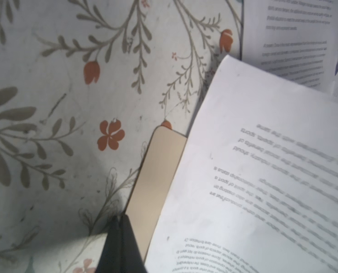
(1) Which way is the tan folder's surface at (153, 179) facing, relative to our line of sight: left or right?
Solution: Right
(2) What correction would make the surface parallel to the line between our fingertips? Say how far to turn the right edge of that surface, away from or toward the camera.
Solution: Turn it toward the camera by 20 degrees
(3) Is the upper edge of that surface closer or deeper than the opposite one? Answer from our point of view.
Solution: Closer
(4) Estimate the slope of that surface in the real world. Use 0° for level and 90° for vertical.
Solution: 4 degrees
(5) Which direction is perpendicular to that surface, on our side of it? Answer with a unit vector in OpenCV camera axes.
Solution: [0.62, 0.17, -0.77]
